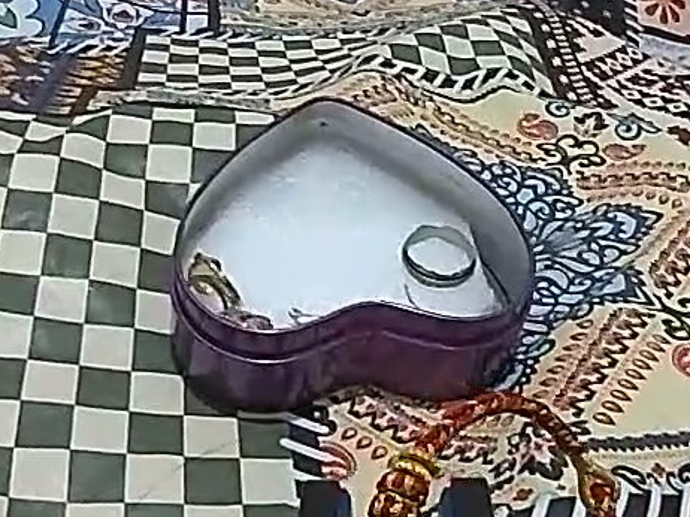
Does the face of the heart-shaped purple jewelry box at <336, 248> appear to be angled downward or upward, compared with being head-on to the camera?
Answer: Upward
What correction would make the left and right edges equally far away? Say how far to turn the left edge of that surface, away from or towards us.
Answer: Turn it 8° away from us
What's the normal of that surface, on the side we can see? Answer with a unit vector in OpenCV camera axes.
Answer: [0.10, -0.71, -0.69]
